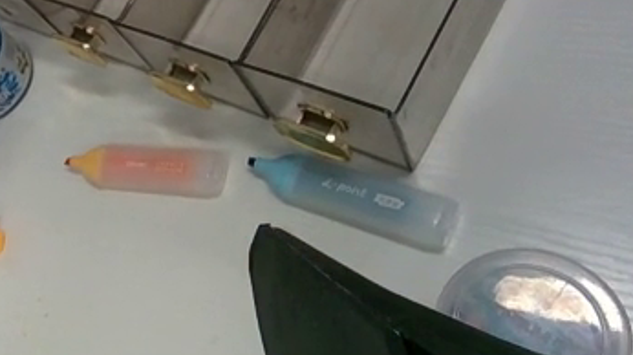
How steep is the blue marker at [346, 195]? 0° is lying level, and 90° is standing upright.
0 degrees
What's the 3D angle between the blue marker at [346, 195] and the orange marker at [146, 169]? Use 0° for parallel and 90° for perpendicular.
15 degrees
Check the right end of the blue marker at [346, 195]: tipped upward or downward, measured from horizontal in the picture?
Down
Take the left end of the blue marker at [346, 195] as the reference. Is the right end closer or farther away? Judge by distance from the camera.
Closer
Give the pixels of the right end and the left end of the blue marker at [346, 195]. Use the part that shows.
[453, 231] and [248, 162]
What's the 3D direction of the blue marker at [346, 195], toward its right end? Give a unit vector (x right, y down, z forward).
(0.89, 0.30, -0.34)
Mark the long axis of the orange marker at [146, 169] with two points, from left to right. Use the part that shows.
[66, 163] and [227, 176]
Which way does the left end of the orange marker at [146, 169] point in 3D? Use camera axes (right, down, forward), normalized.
(-0.97, -0.07, 0.24)
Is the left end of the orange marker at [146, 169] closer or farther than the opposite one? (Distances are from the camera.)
Farther
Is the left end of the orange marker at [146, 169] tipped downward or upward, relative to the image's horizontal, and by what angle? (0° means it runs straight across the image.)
Up by 5 degrees
